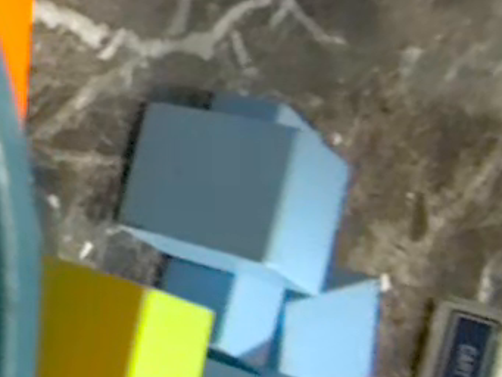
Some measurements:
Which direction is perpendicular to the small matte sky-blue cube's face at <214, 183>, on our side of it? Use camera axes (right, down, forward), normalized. (-0.27, -0.25, -0.93)
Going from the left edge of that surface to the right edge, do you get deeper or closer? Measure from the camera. Closer.
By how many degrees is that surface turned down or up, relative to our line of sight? Up by 15°.
